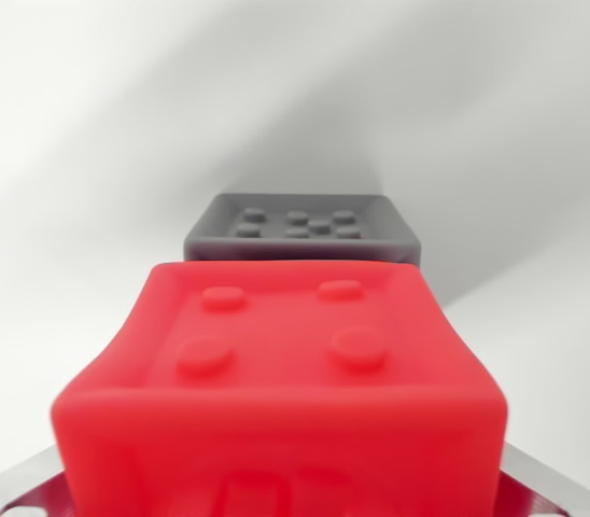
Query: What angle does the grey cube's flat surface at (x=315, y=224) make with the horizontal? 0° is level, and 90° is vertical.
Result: 89°
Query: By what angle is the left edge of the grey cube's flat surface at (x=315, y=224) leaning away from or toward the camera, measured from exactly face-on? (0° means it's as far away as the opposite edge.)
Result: 4° away
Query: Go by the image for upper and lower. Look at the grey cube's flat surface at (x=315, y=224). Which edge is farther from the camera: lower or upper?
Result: upper
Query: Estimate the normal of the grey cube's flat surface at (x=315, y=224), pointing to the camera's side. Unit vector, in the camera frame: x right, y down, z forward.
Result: (-0.03, -0.96, -0.29)
